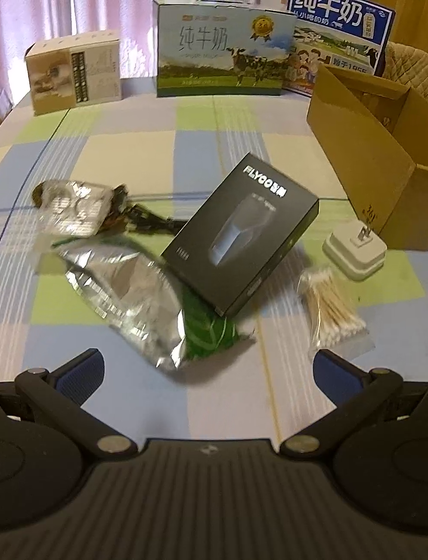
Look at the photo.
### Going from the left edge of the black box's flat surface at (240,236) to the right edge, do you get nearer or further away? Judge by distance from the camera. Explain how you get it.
Normal (right, down, forward): x=-0.26, y=-0.17, z=-0.95
Result: nearer

